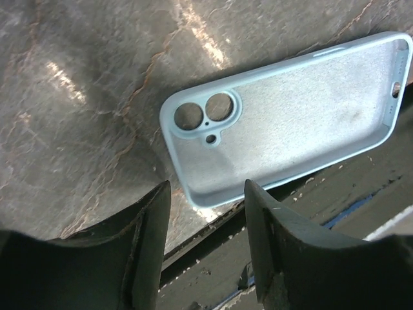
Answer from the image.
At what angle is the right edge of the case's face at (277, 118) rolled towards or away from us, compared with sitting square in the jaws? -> Away by 17°.
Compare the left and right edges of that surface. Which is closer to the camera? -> Left.
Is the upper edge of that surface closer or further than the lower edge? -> Closer.
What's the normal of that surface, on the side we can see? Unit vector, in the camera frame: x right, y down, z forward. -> (0.27, 0.47, -0.84)
